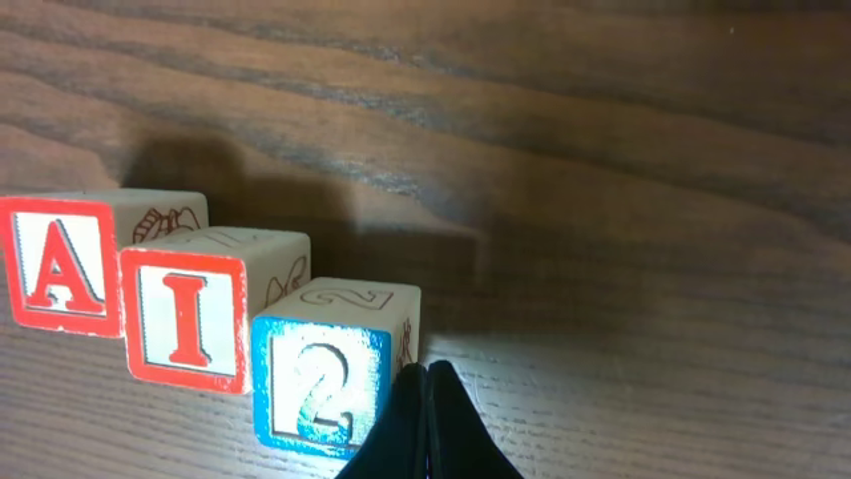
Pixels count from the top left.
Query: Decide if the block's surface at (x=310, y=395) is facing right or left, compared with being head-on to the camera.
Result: left
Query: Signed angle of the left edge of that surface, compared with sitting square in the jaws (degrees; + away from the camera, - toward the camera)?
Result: 11
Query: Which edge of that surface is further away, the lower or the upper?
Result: lower
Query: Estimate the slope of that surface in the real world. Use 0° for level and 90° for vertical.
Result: 4°
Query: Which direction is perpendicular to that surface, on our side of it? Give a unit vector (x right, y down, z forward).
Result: (-0.18, 0.10, -0.98)
